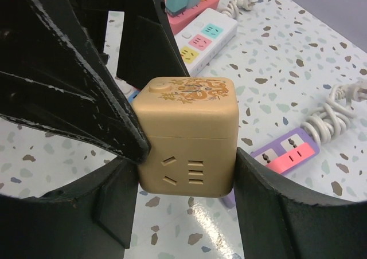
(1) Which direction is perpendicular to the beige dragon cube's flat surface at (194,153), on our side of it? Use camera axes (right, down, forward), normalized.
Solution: [-0.11, 0.49, -0.86]
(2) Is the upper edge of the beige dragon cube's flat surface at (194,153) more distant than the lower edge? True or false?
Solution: False.
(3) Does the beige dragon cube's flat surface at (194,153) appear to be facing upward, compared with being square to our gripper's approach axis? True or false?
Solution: True.
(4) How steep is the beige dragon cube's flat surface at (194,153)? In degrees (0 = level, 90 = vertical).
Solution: 58 degrees.
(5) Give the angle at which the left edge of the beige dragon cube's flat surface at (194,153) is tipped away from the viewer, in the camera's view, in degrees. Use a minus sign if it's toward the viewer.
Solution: 5
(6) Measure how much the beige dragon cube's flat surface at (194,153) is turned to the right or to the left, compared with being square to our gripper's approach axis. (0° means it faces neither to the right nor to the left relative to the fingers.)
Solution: 6 degrees left.
